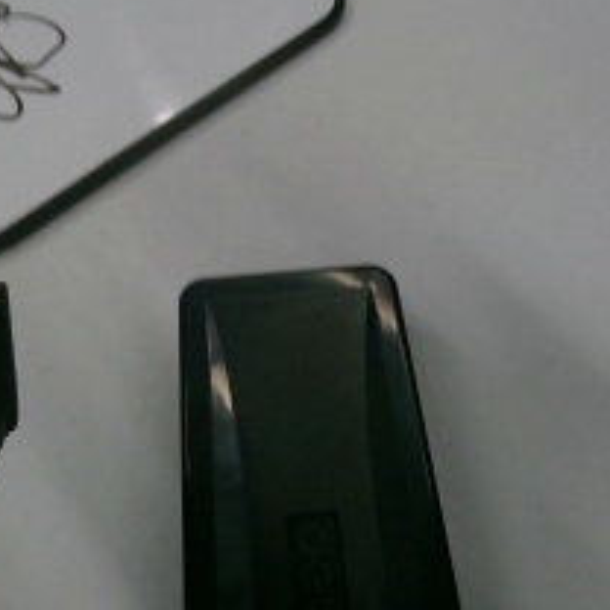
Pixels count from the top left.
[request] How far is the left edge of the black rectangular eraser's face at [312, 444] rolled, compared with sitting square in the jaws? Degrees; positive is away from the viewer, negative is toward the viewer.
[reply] 4
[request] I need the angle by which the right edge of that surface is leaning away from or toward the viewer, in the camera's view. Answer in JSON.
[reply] {"direction": "away", "degrees": 2}
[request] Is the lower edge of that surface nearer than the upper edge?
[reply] Yes.
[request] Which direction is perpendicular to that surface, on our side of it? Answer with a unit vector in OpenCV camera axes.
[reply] (0.02, -0.41, -0.91)
